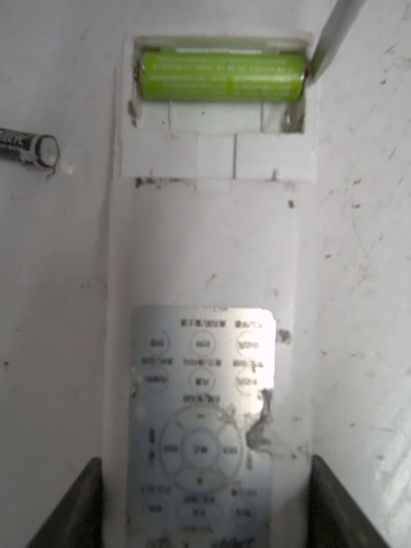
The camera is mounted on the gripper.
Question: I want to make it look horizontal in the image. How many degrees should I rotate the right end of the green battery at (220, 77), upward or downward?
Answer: turn it 1 degree up

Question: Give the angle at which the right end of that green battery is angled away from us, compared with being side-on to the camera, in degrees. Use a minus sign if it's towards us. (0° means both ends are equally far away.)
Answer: -4

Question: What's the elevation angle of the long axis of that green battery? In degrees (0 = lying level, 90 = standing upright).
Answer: 10 degrees

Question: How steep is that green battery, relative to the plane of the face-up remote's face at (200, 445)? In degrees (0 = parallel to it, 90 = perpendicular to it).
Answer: 3 degrees

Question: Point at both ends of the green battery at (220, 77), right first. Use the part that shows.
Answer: (304, 79) and (138, 76)

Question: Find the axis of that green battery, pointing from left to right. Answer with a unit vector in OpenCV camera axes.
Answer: [0.99, 0.07, -0.09]

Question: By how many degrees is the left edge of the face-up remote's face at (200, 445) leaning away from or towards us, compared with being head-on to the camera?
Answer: 3 degrees away

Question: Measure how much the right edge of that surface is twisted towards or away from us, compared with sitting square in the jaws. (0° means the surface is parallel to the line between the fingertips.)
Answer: 3 degrees towards

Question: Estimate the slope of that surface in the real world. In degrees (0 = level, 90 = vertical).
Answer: 13 degrees

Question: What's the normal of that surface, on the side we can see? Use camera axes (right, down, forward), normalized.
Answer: [-0.03, -0.06, -1.00]

